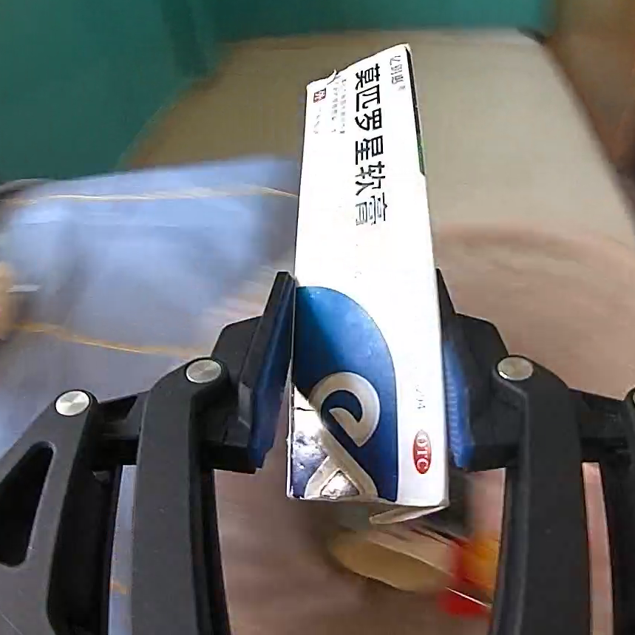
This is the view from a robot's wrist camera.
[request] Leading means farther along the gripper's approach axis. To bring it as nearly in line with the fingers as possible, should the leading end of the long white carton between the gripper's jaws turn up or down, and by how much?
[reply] turn it down by 40°
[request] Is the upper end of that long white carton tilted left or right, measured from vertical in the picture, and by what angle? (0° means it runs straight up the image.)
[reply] left by 2°
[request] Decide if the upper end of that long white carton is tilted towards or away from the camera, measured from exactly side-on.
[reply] away from the camera
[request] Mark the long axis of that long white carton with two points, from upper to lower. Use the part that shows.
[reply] (357, 46) and (370, 520)
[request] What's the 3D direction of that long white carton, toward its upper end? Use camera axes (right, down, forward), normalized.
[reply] x=0.02, y=-0.96, z=0.29
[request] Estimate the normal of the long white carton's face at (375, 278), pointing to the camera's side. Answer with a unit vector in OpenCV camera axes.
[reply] x=-0.59, y=-0.25, z=-0.77
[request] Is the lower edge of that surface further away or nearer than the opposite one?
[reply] nearer
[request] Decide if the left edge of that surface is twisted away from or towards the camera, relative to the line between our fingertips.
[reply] away from the camera
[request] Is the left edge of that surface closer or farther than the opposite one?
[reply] farther
